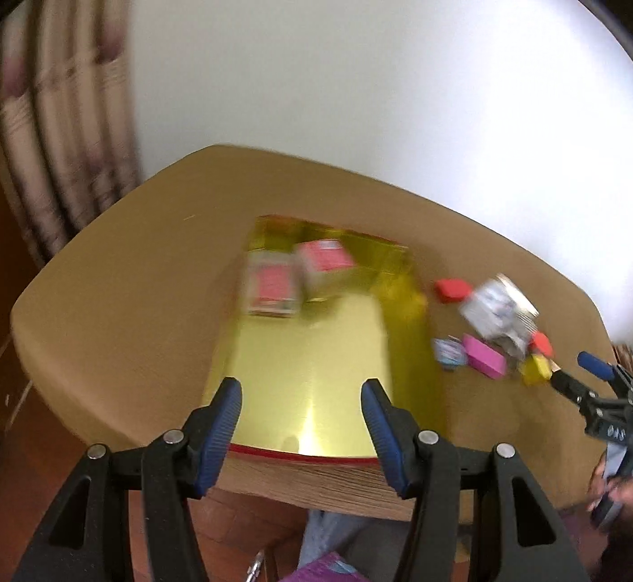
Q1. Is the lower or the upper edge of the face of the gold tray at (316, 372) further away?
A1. upper

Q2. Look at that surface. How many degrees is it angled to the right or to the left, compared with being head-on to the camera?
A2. 12° right

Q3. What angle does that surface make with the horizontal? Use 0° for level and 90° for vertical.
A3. 0°

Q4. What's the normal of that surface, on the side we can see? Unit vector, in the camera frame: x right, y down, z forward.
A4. [0.18, -0.65, -0.73]

